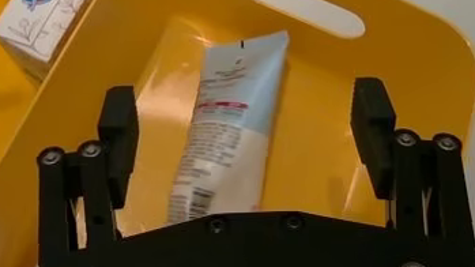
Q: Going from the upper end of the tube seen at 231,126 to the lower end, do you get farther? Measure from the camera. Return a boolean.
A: False
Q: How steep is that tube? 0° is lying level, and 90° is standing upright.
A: 4 degrees
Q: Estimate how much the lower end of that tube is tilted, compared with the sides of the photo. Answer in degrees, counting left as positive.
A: 16
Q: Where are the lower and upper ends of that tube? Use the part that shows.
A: 200,235 and 259,23
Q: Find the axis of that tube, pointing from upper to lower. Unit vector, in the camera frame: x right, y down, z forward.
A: (-0.26, 0.93, -0.27)
